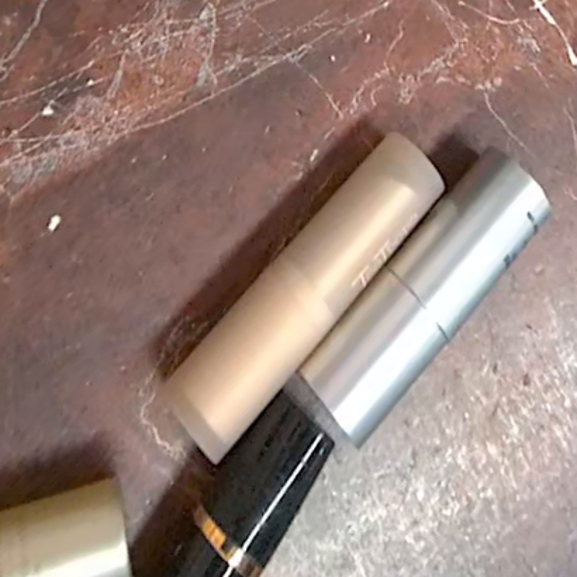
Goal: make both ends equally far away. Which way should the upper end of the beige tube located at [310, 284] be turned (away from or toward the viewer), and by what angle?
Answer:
Turn it 5° toward the viewer
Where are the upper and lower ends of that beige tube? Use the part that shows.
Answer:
[423, 154] and [184, 428]
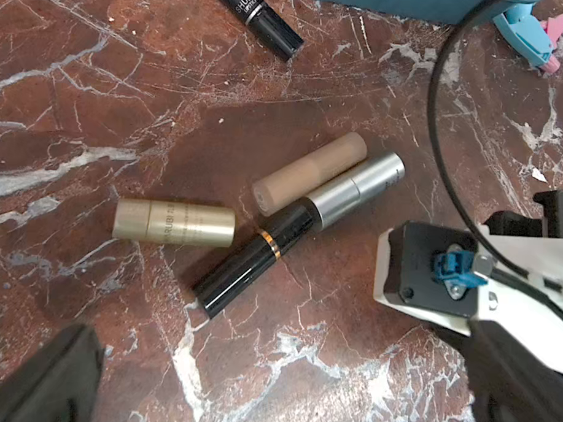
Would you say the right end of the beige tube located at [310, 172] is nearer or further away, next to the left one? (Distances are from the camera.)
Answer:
Further away
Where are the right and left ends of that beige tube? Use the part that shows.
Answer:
[364, 141] and [255, 203]
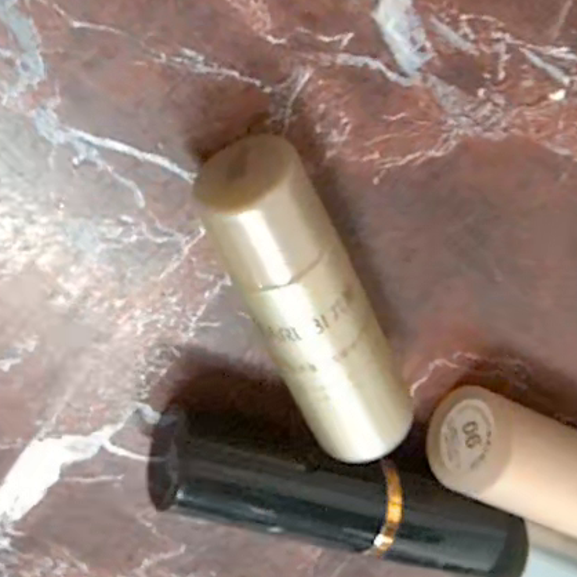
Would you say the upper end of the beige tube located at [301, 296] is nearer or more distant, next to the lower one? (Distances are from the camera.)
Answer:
Nearer
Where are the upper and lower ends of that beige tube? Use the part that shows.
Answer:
[227, 147] and [381, 456]
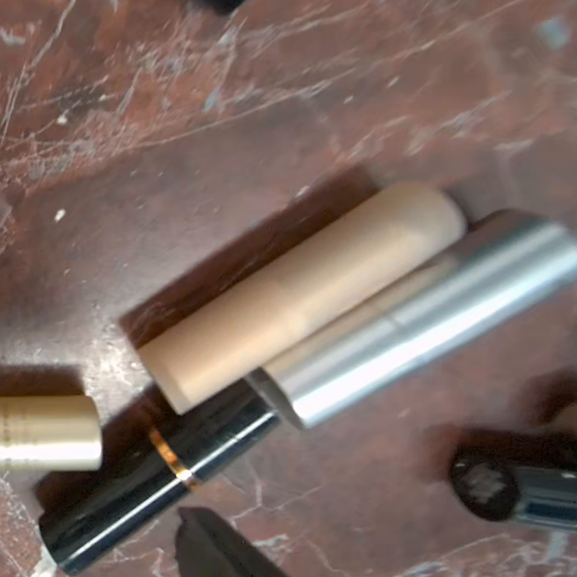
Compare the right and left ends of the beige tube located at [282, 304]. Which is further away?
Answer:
Right
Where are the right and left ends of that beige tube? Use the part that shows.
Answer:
[450, 199] and [156, 383]
